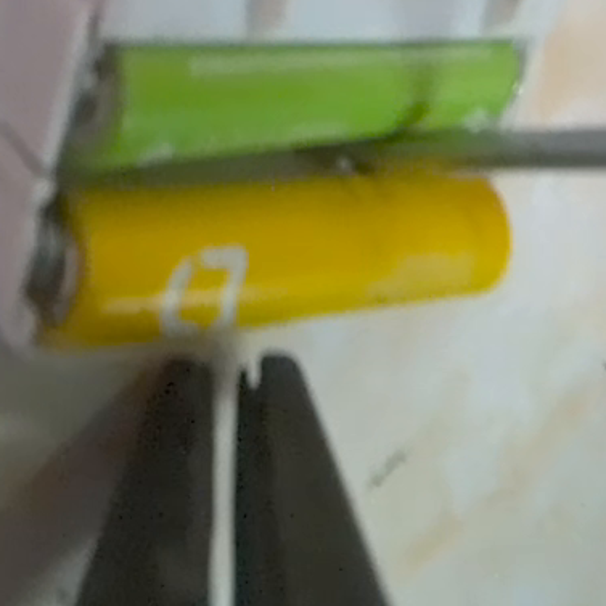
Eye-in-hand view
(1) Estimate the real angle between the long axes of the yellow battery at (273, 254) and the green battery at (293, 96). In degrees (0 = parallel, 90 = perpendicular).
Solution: 4°
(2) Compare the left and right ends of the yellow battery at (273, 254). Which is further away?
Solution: The right end
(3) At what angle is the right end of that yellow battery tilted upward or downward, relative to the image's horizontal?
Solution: Upward by 6°
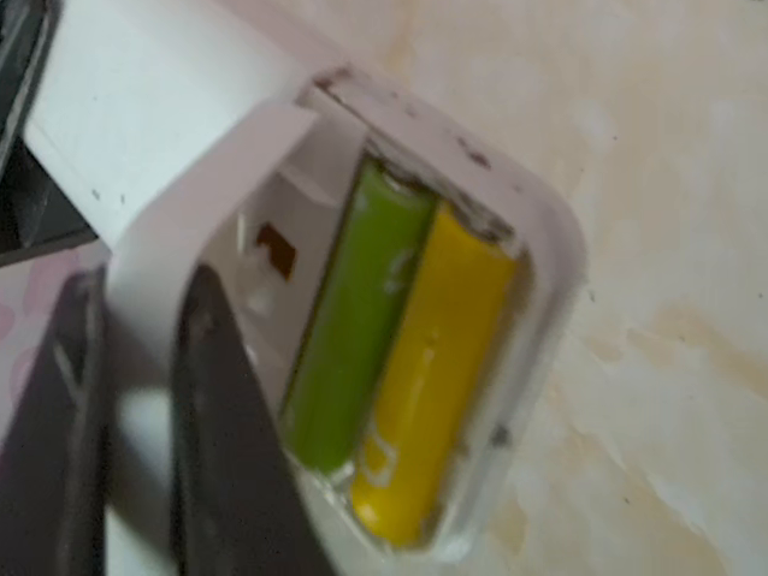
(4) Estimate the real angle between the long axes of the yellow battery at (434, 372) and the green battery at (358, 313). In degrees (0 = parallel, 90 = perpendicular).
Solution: 3°
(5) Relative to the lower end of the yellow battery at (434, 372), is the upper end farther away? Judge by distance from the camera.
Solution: No
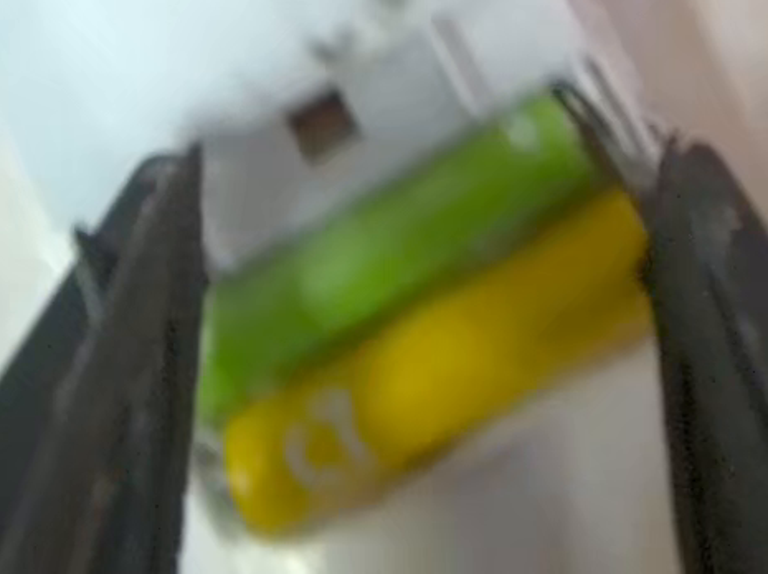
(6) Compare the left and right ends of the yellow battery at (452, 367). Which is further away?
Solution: The left end
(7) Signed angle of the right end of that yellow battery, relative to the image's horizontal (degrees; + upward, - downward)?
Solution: 31
